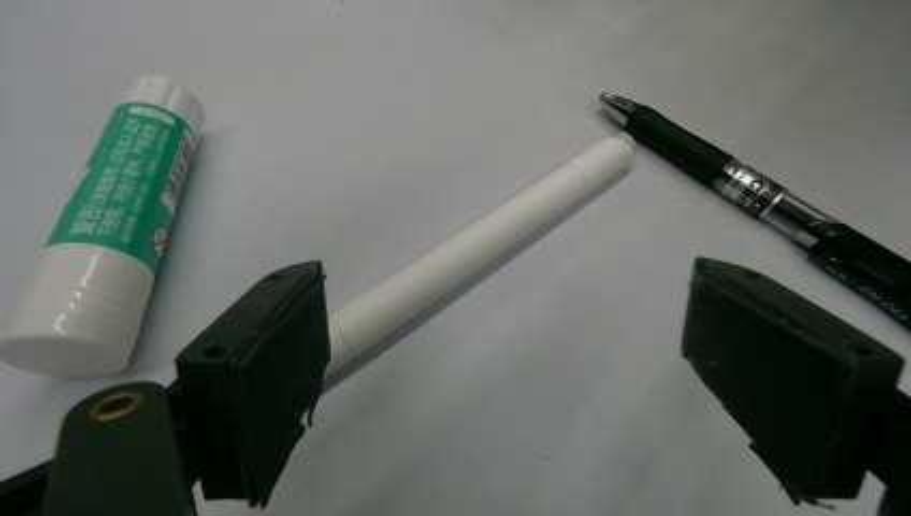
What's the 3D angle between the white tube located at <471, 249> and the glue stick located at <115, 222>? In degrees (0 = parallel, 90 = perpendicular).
55 degrees
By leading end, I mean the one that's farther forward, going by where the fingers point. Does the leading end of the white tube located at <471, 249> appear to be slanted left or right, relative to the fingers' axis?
right
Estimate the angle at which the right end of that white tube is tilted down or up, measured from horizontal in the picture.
up by 34 degrees
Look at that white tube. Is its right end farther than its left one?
yes
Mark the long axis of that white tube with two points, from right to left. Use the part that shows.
<632, 140> and <316, 355>
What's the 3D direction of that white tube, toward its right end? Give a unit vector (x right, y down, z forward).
x=0.77, y=-0.52, z=0.37
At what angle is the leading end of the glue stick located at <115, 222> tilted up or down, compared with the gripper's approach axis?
up by 39 degrees
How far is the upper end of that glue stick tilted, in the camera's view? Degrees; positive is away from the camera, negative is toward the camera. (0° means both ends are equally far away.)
36
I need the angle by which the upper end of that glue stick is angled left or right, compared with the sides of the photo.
right by 22 degrees
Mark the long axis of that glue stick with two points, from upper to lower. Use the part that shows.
<173, 83> and <53, 375>
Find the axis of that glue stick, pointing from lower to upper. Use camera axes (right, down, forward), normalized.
x=-0.08, y=-0.83, z=0.55
